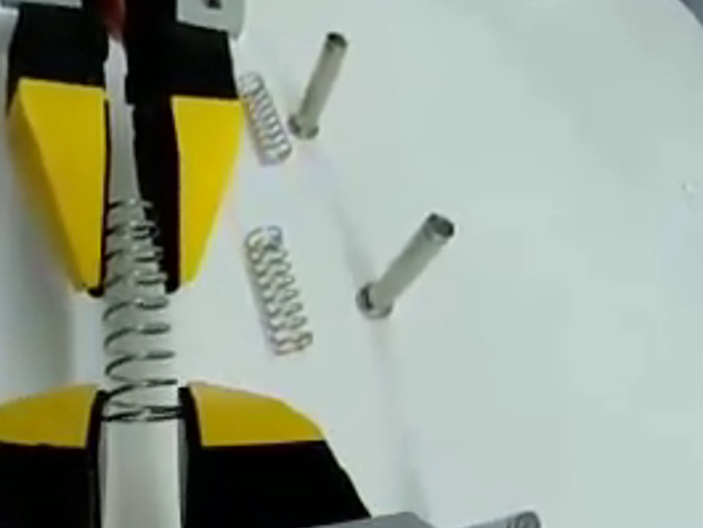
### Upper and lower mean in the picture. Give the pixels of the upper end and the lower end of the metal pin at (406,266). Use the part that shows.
(445,218) and (366,313)

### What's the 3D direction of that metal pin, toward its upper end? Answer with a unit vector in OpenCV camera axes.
[0.38, -0.52, -0.76]

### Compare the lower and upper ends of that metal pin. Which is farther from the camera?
The lower end.

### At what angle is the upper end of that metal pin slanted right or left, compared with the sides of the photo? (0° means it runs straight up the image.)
Right by 40°.

